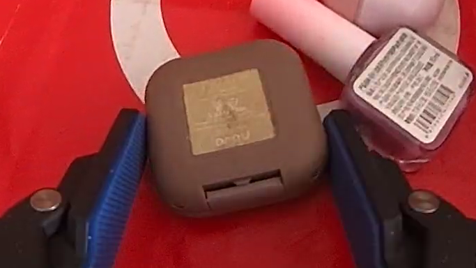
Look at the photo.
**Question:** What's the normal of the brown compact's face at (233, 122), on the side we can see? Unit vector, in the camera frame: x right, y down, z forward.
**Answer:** [-0.11, -0.38, -0.92]

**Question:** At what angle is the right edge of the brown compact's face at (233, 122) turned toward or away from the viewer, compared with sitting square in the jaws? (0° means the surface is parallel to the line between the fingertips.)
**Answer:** 7 degrees toward the viewer

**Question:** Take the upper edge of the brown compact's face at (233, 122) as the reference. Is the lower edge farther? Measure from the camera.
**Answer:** No

